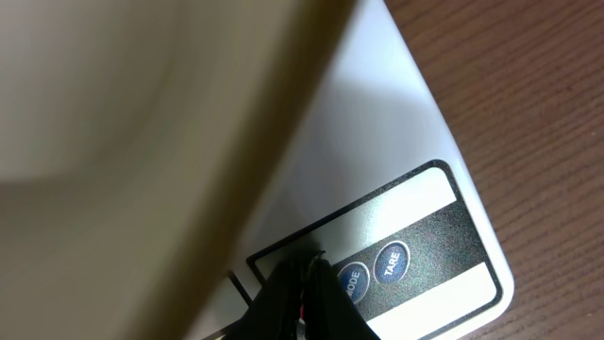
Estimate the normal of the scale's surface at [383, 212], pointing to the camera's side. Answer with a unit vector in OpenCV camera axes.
x=0.04, y=0.13, z=-0.99

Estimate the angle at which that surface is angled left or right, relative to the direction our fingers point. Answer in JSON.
{"direction": "right", "degrees": 3}

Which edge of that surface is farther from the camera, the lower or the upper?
the lower edge

